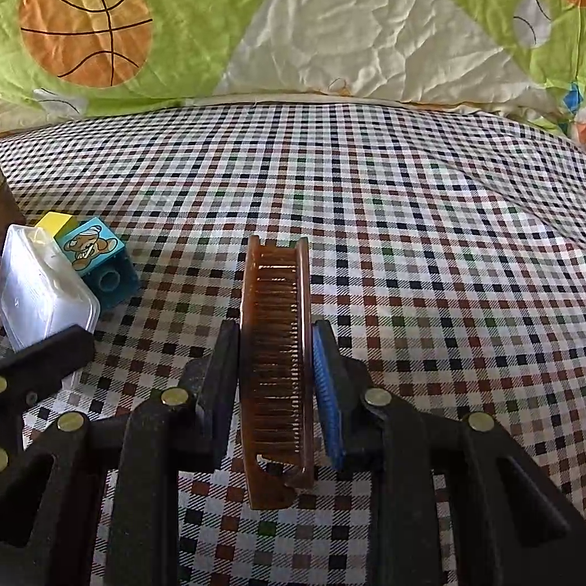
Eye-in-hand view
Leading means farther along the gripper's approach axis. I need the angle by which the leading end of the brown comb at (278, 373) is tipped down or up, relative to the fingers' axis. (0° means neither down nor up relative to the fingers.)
up by 41°
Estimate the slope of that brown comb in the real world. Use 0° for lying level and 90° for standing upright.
12°
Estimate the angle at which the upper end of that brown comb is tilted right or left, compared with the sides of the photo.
left by 1°
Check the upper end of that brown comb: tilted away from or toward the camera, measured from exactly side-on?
away
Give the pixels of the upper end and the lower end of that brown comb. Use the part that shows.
(275, 235) and (280, 509)
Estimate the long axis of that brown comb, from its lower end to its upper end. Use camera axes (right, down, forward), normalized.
(-0.04, -0.90, 0.44)
